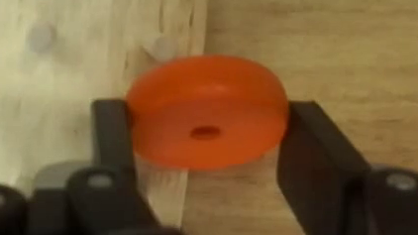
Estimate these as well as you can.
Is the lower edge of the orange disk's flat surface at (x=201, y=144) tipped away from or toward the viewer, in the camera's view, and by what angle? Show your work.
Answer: Normal (right, down, forward): x=0.13, y=0.77, z=-0.63
Result: away by 53°
